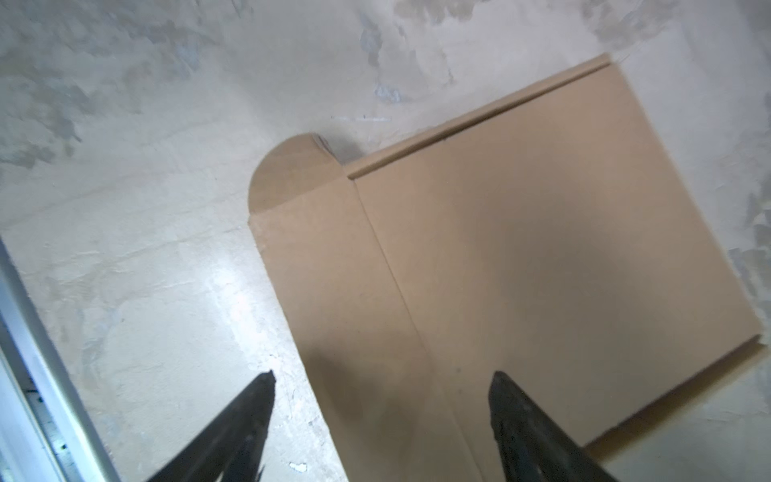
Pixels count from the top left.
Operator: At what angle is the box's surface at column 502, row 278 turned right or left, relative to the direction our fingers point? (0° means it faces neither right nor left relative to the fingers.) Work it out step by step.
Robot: Normal (right, down, forward): x=0.08, y=-0.13, z=-0.99
Fingers: x=-0.02, y=-0.46, z=0.89
Result: 4° right
